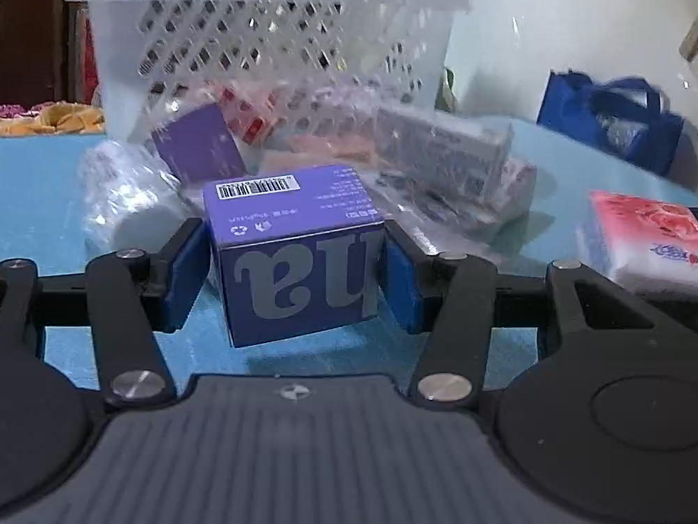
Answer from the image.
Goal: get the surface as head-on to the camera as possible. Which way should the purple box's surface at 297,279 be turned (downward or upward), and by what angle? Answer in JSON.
{"turn": "up", "degrees": 32}

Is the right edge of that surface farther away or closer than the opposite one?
farther away

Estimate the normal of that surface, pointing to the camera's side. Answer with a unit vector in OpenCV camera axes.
x=0.32, y=0.48, z=-0.82

